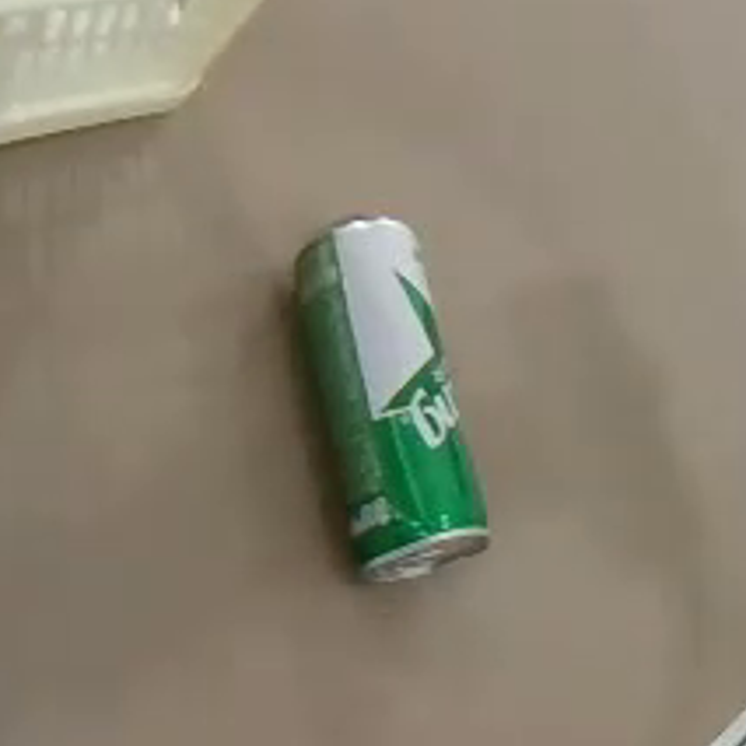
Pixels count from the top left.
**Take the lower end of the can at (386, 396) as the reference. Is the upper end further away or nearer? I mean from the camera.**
further away

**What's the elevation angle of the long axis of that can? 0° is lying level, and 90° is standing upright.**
0°

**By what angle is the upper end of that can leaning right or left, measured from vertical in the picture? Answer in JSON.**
{"direction": "left", "degrees": 12}

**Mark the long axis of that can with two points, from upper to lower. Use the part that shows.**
(351, 219) and (429, 571)

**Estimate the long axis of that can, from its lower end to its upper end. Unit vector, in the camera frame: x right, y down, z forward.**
[-0.21, -0.92, 0.33]

